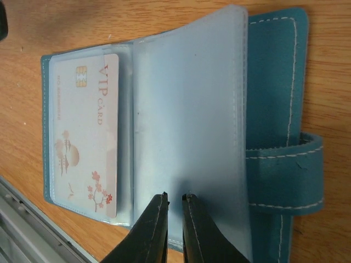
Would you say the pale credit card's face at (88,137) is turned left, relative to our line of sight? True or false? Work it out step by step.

Normal (right, down, forward): [-0.53, 0.07, -0.85]
Result: true

